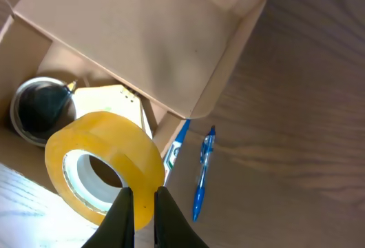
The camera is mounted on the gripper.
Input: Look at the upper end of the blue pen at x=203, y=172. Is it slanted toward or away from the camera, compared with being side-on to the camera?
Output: Toward.
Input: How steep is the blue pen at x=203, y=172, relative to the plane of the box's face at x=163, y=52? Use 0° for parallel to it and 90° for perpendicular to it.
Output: 12°.
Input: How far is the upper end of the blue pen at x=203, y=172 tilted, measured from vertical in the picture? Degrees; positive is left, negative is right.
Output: -10
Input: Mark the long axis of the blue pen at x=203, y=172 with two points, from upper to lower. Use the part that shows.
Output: x=211, y=125 and x=195, y=221
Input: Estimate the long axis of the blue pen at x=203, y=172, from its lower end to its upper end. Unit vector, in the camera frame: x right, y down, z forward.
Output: [0.14, -0.98, -0.10]
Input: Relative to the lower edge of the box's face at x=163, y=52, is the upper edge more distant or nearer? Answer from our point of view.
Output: More distant.
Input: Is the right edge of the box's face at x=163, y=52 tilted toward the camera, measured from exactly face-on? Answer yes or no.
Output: No.
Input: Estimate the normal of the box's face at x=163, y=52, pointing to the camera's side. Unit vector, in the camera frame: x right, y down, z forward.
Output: [0.31, -0.07, -0.95]
